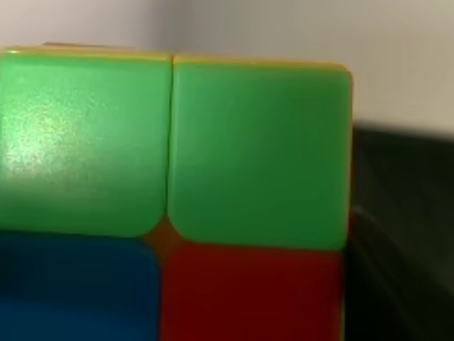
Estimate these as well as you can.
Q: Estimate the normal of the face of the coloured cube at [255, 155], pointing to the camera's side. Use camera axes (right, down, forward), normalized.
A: (0.09, 0.15, -0.98)
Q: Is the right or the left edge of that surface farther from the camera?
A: Right.
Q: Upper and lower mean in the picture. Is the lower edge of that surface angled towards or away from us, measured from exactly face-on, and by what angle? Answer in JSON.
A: {"direction": "away", "degrees": 7}
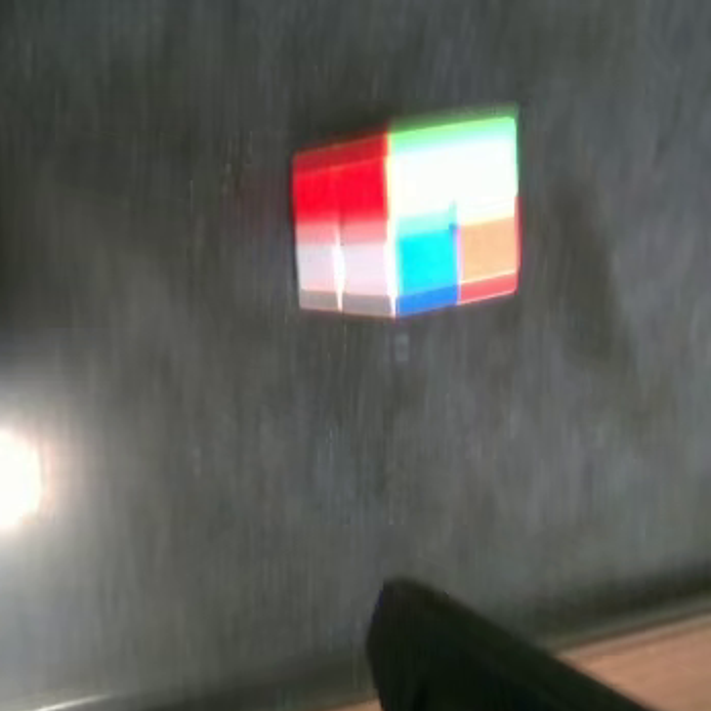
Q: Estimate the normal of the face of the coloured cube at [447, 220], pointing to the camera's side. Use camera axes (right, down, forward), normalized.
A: (0.59, 0.15, -0.79)
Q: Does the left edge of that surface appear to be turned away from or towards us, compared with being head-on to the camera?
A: Towards.
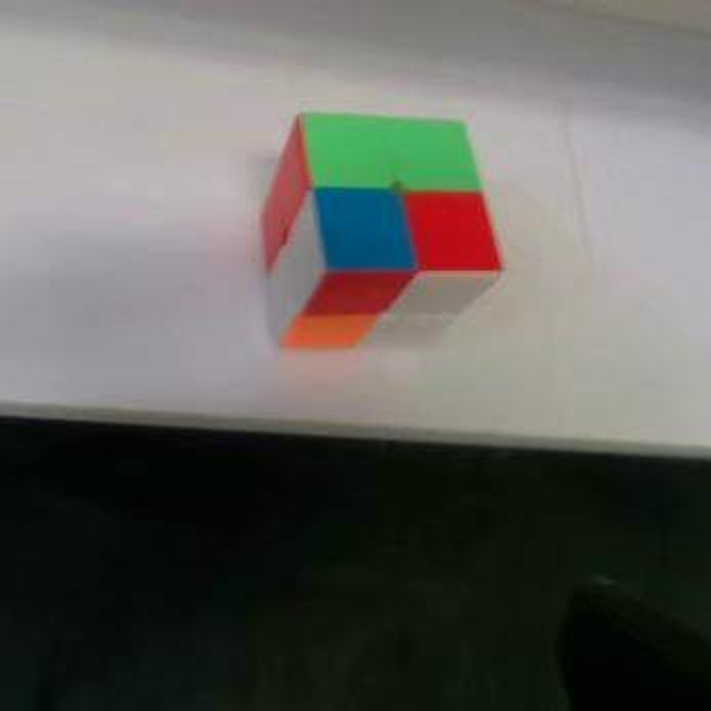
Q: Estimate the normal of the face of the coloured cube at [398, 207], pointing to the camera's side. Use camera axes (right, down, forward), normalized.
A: (0.33, -0.38, -0.86)
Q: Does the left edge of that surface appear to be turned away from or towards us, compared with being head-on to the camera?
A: Towards.
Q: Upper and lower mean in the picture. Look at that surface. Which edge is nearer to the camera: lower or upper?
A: Lower.
